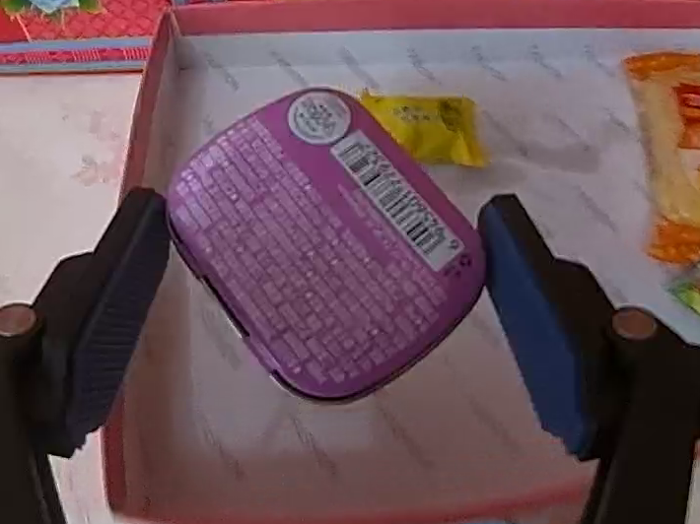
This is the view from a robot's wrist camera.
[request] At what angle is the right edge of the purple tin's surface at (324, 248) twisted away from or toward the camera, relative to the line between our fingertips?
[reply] toward by 2°
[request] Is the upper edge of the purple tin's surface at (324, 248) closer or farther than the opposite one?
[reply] farther
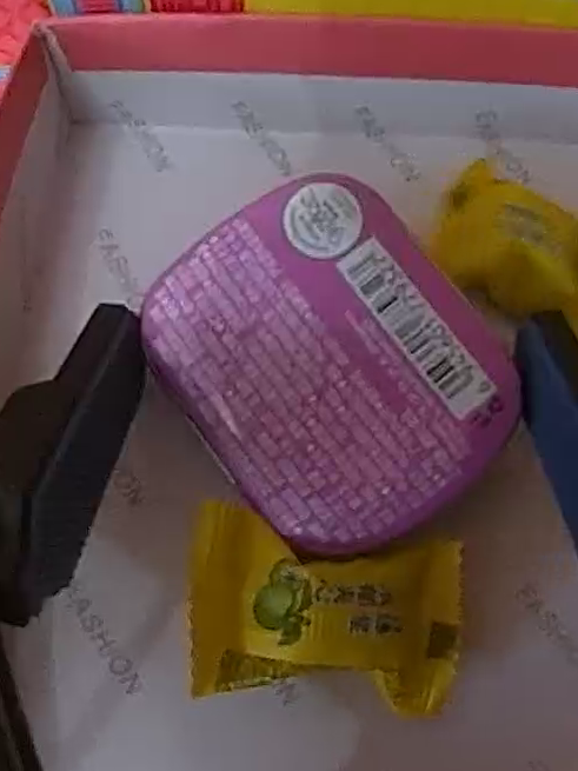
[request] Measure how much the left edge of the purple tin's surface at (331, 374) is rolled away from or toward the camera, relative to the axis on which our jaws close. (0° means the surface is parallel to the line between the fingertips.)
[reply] away by 1°
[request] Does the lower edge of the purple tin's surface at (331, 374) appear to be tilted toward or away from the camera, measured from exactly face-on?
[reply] toward
